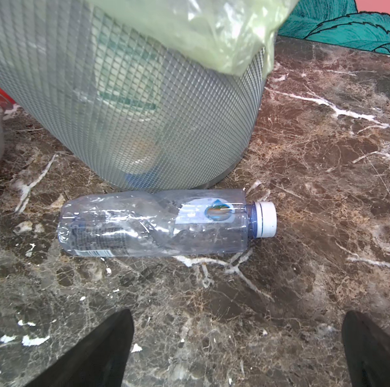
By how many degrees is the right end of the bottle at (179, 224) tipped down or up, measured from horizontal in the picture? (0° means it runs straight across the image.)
2° up

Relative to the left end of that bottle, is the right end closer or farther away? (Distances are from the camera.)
closer

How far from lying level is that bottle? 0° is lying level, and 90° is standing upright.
1°

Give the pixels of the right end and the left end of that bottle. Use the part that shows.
(276, 221) and (57, 227)

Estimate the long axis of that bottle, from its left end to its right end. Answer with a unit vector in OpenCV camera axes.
[1.00, -0.02, -0.09]

